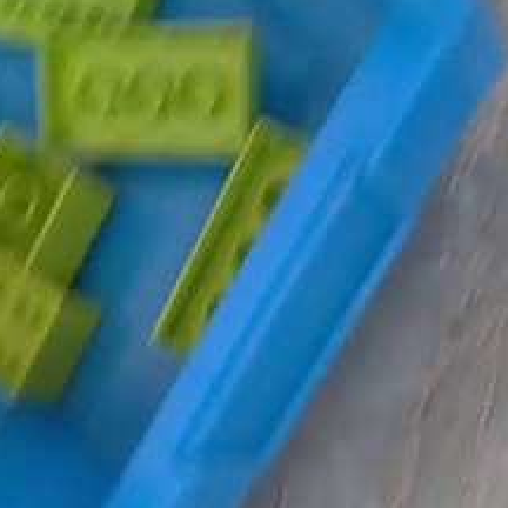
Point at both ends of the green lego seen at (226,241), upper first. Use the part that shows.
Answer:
(285,127) and (169,350)
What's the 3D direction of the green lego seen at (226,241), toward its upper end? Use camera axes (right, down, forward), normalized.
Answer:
(0.48, -0.88, 0.00)
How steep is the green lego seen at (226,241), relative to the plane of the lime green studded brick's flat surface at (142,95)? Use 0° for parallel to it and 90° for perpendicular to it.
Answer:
2°
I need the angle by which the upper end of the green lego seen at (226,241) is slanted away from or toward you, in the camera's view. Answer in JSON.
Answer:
{"direction": "none", "degrees": 0}
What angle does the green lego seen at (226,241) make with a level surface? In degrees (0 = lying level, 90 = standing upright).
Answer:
1°
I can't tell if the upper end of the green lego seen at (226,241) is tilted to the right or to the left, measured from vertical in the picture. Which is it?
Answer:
right
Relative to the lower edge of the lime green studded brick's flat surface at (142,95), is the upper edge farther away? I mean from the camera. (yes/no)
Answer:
yes
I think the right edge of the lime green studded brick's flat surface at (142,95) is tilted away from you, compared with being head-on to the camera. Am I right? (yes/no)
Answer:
no
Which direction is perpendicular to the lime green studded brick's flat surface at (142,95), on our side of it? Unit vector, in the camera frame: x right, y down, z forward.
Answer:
(-0.48, -0.22, -0.85)
